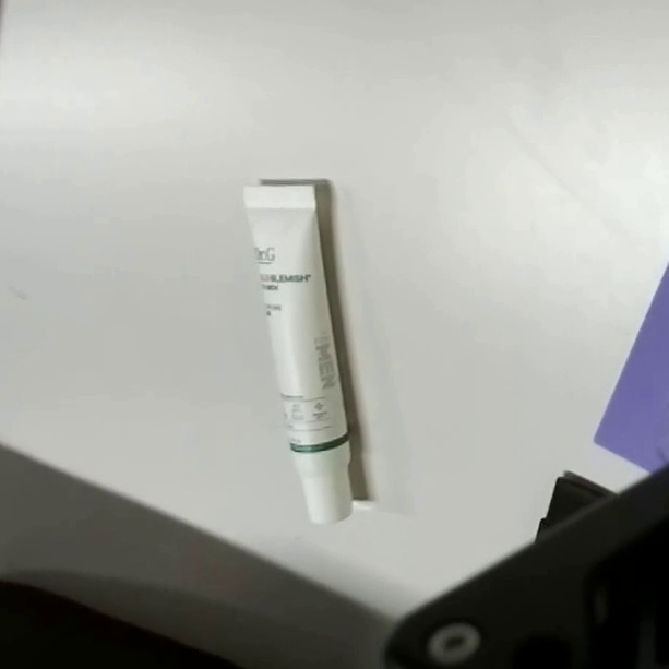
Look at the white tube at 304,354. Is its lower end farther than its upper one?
Yes.
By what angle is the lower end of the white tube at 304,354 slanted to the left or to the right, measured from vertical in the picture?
9° right.
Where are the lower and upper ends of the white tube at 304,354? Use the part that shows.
331,522 and 277,184
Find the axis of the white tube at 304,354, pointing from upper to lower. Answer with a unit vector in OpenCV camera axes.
(0.13, 0.96, 0.23)
